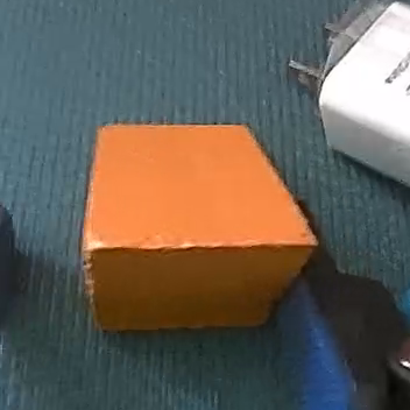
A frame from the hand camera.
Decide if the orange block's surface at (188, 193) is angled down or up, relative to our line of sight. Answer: Up
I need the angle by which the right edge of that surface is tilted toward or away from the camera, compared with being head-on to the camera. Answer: Away by 4 degrees
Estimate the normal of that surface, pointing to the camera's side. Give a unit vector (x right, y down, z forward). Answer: (0.05, -0.83, -0.55)
